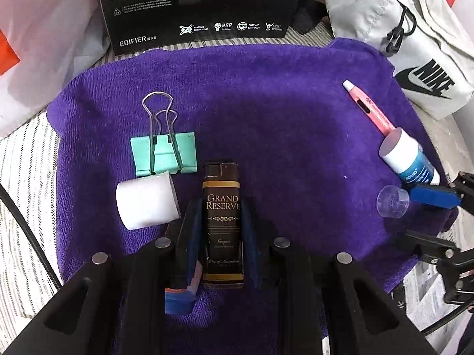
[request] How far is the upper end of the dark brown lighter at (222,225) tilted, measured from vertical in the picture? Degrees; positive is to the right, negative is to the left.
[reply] -1
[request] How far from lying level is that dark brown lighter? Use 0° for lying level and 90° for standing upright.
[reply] 1°
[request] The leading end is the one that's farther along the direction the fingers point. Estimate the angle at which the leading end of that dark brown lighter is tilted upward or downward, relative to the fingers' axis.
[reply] 49° up
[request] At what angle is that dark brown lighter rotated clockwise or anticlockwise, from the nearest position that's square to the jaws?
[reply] 1° anticlockwise
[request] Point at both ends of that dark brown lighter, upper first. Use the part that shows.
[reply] (221,161) and (223,288)
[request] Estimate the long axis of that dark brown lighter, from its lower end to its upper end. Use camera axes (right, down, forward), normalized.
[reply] (-0.04, -0.95, 0.31)
